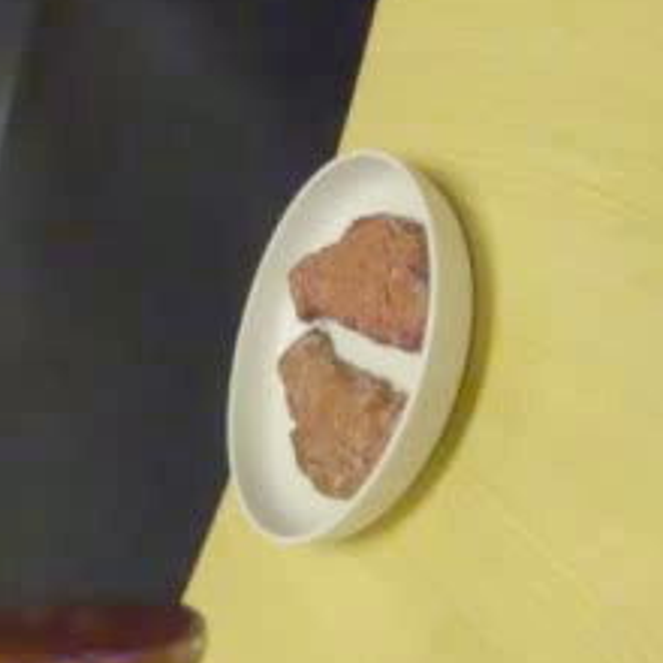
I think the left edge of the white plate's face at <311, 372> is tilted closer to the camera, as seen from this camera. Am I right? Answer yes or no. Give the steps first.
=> Normal (right, down, forward): [-0.85, -0.19, -0.49]
Result: No.
